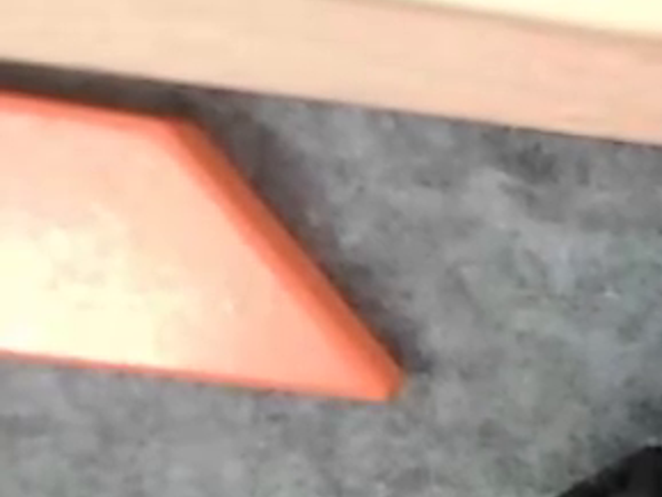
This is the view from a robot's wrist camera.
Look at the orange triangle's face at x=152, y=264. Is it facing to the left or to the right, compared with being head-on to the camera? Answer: Left.
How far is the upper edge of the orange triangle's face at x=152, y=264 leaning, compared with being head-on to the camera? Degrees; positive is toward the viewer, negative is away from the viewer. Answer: 9
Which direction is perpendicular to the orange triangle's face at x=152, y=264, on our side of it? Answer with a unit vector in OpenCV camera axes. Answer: x=-0.23, y=0.13, z=-0.96
